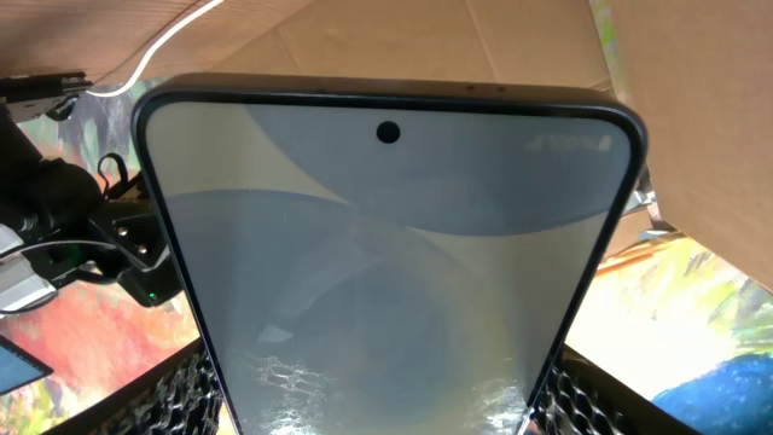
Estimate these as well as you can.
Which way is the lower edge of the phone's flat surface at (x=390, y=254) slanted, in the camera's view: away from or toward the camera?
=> away
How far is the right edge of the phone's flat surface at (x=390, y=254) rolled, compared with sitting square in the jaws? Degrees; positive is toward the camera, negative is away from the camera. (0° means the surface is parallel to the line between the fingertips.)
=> 1
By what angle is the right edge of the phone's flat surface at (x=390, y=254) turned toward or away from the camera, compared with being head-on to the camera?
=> 1° toward
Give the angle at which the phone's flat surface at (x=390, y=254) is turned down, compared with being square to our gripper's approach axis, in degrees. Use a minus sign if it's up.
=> 5
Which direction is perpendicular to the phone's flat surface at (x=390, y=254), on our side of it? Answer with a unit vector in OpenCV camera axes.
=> x=-0.03, y=0.52, z=-0.86
